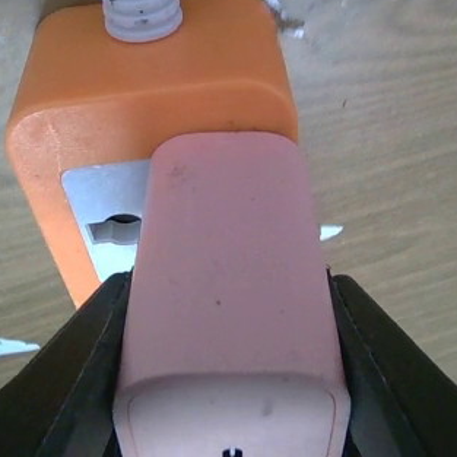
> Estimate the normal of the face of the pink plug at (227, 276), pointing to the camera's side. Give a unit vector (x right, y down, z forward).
[-0.03, -0.58, -0.81]
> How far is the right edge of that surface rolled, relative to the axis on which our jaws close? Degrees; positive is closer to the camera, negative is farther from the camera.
1
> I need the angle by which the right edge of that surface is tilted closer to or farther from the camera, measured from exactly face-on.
2° closer to the camera
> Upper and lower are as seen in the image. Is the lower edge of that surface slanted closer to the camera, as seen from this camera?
yes
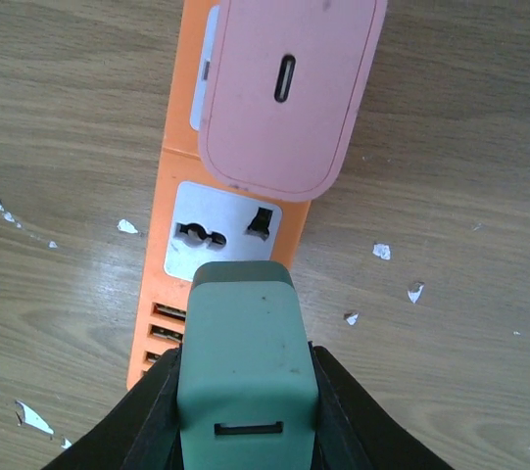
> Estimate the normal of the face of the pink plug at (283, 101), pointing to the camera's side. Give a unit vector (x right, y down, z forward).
[-0.14, 0.29, -0.95]
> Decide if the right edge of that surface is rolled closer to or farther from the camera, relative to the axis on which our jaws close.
closer to the camera
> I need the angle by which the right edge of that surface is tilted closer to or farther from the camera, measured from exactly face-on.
5° closer to the camera
